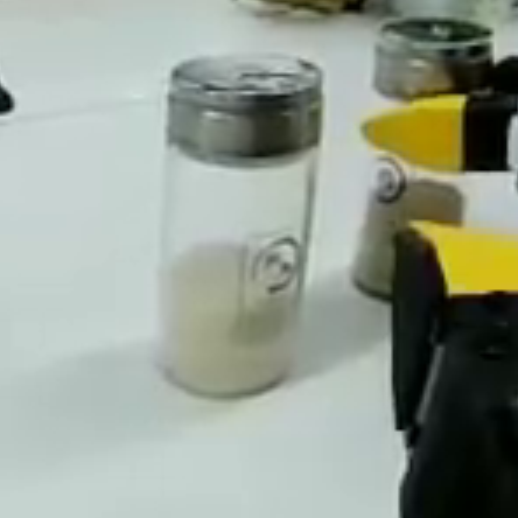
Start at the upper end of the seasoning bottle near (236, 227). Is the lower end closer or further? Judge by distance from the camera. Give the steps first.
Ends: lower (221, 394); upper (243, 57)
Axis, upper to lower (right, down, forward): x=-0.05, y=0.88, z=0.47
Result: further
